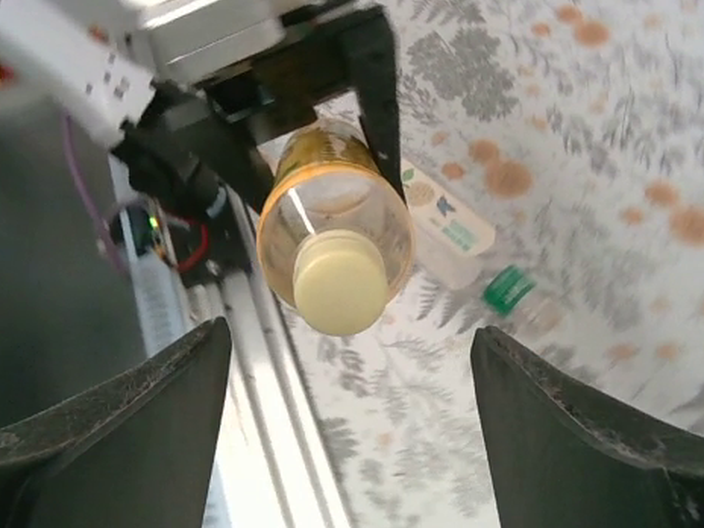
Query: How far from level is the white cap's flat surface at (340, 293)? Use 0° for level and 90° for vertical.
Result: 45 deg.
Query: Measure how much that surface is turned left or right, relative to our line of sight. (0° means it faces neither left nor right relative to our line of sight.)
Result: Right by 4 deg.
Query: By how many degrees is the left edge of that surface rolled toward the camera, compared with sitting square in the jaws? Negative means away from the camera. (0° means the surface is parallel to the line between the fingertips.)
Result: 5
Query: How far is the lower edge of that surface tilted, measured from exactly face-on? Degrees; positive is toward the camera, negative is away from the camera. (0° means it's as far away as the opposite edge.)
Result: -18
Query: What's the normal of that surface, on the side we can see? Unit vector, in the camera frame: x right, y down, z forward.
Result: x=0.08, y=0.27, z=-0.96
